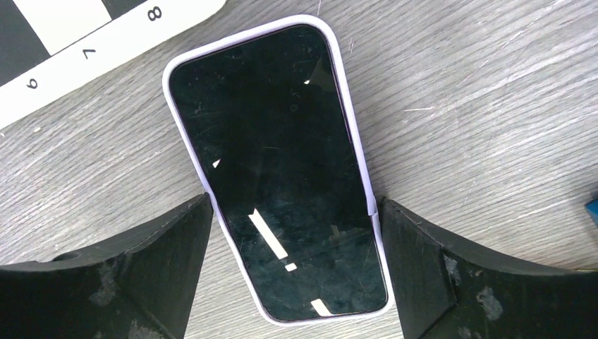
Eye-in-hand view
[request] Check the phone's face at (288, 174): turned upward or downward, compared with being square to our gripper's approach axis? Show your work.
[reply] Normal (right, down, forward): (-0.13, 0.37, -0.92)
Fingers: (0.01, -0.77, 0.64)
Result: up
